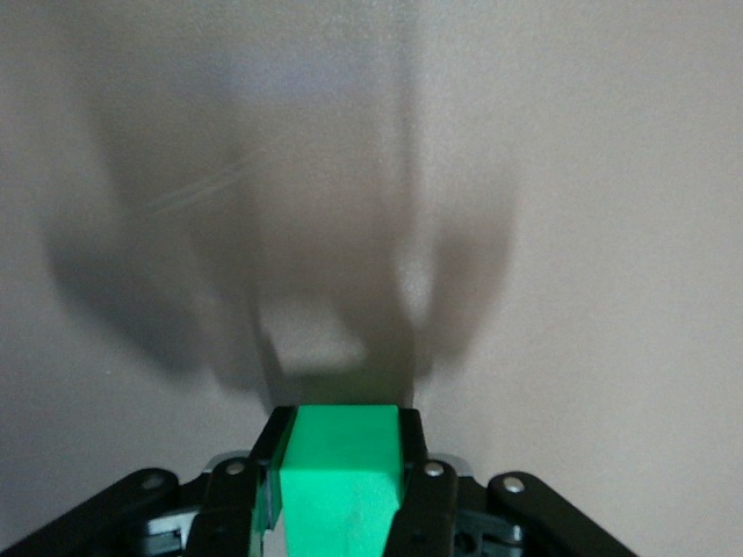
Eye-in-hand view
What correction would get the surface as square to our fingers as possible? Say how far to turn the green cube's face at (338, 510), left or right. 0°.
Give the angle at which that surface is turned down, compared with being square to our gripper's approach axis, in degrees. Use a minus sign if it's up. 7
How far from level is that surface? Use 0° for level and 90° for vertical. 9°.
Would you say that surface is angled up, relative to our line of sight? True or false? False.
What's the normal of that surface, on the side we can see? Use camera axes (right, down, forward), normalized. [-0.01, 0.20, -0.98]
